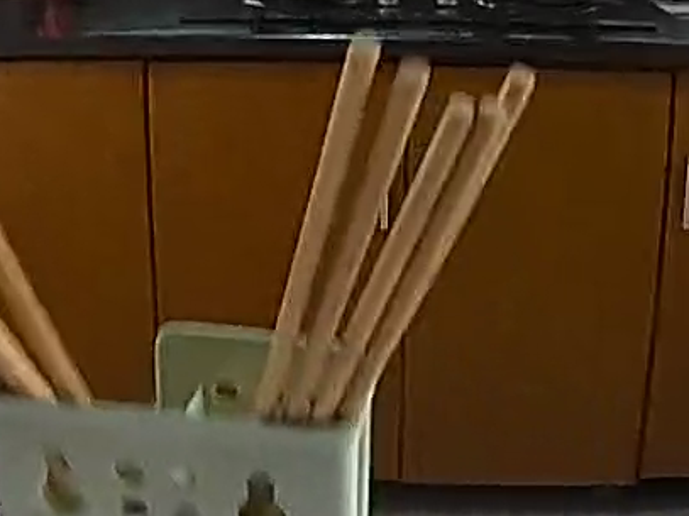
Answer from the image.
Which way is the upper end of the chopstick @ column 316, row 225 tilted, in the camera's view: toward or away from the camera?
Toward
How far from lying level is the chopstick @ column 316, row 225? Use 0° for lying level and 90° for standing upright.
61 degrees
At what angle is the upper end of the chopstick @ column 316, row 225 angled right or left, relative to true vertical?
Right by 12 degrees
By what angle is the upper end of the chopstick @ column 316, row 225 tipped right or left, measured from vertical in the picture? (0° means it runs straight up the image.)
Right by 16 degrees
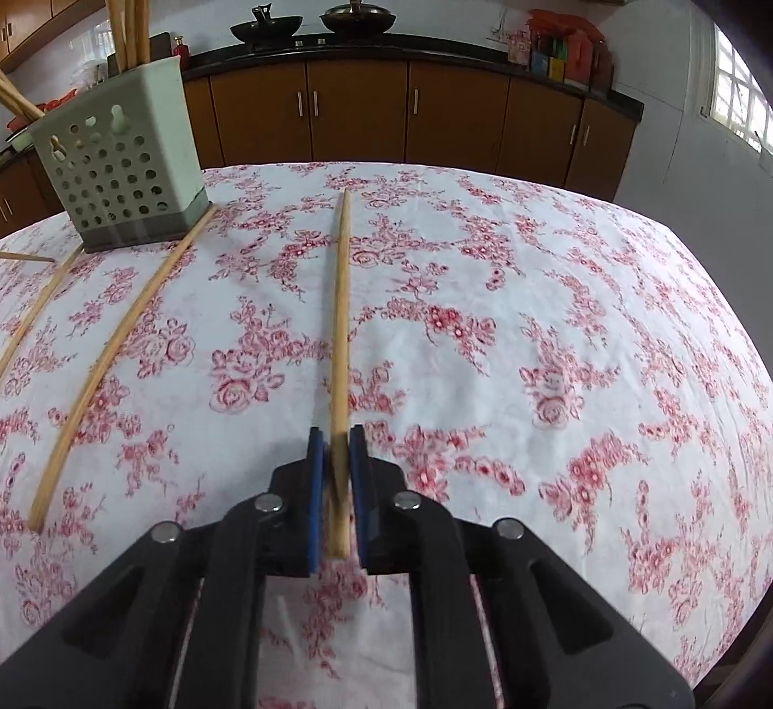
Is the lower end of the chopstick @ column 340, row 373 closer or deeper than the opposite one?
Closer
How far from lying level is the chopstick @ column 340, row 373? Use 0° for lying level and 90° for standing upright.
1 degree
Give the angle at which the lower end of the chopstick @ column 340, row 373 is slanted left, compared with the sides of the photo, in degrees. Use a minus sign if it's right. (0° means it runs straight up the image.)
1
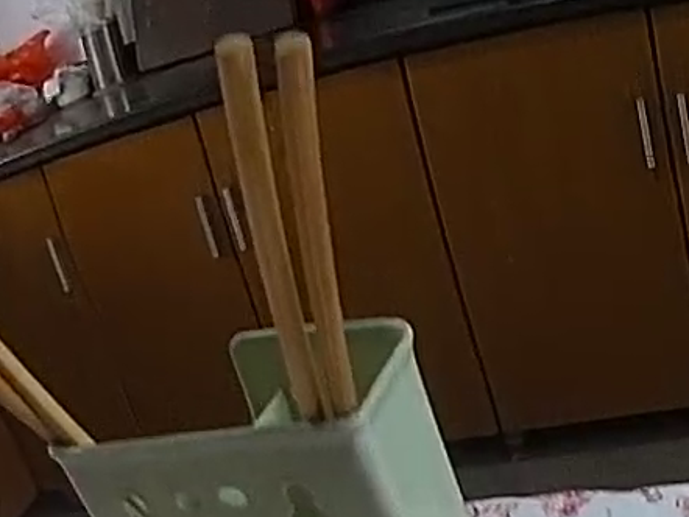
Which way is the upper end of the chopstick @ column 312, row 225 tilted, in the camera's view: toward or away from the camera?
Toward
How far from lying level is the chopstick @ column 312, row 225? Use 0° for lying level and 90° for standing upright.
61 degrees
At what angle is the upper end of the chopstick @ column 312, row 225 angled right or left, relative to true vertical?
Right by 7 degrees
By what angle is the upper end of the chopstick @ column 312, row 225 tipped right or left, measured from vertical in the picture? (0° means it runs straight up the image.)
Left by 8 degrees
